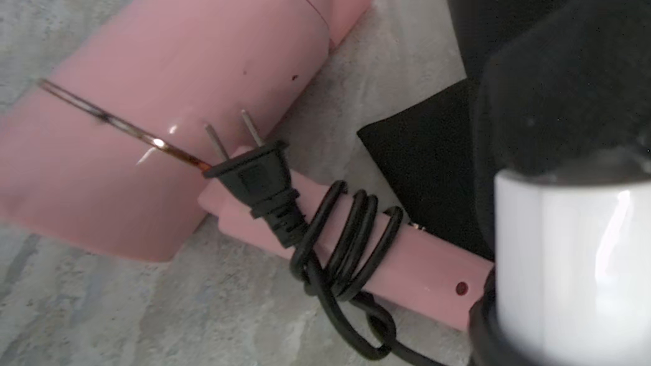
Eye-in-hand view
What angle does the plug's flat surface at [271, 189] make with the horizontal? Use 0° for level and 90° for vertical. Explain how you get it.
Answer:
Normal (right, down, forward): [-0.15, 0.19, -0.97]
Up: [-0.26, -0.19, -0.95]
Result: 23 deg
